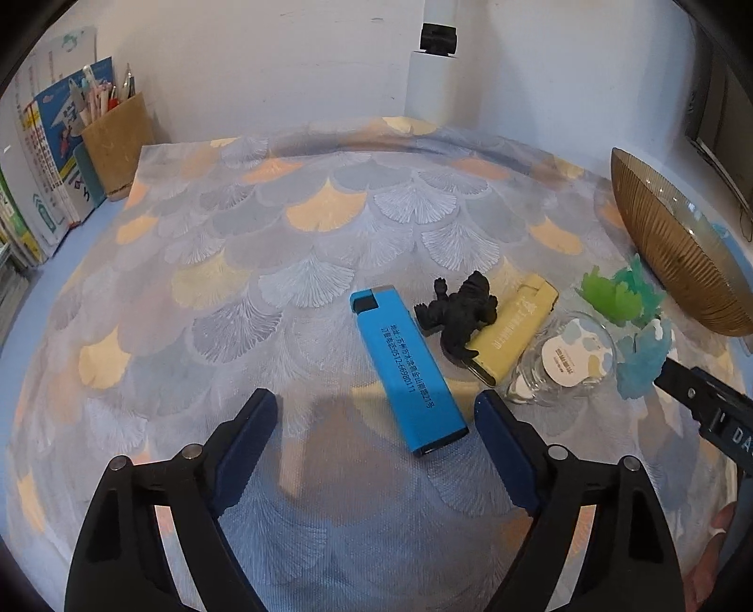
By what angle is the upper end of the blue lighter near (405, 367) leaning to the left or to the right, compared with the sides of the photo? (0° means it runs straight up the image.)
left by 24 deg
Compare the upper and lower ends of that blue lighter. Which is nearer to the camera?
lower
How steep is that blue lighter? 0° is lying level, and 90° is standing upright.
2 deg
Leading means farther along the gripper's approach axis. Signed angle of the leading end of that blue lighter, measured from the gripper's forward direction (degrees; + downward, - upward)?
-42
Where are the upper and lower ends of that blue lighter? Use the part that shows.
(368, 286) and (441, 448)
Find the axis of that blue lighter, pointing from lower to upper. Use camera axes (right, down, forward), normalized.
x=-0.35, y=-0.78, z=0.52
